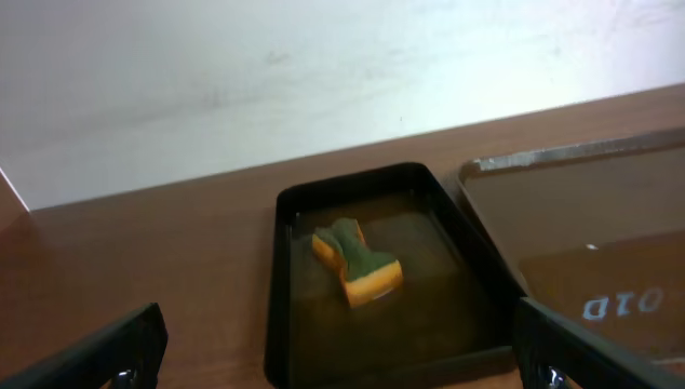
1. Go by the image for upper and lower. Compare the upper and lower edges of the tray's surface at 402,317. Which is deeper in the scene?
Upper
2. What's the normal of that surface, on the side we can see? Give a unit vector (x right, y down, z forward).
(-0.17, -0.84, -0.51)
